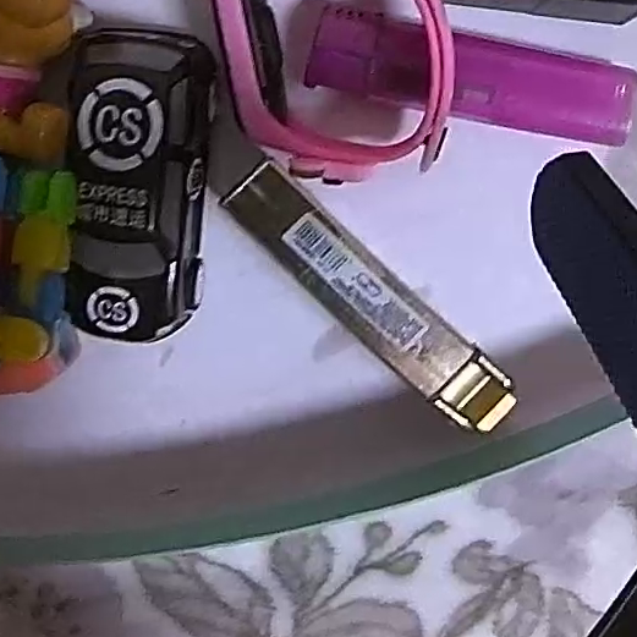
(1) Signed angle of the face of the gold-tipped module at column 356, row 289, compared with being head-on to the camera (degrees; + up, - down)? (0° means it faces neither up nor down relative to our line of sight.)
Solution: -8
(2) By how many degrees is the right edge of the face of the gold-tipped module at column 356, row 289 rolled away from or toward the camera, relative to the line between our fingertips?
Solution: Toward the camera by 2°.
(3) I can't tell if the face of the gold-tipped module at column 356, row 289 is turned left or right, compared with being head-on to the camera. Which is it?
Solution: Right.
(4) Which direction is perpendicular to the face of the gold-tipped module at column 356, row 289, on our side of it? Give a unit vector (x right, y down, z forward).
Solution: [0.10, 0.18, -0.98]
